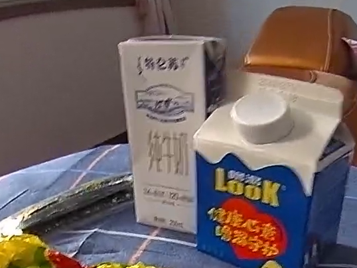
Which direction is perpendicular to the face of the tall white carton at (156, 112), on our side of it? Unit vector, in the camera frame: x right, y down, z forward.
[-0.43, 0.25, -0.87]
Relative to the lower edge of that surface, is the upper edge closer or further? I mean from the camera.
closer
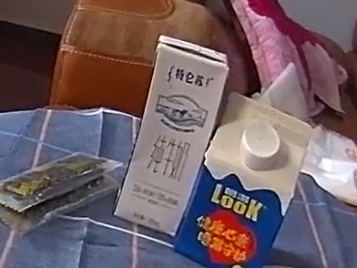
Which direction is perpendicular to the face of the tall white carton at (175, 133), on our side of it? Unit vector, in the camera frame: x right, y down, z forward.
[-0.06, 0.34, -0.94]
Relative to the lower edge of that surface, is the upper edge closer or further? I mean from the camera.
closer
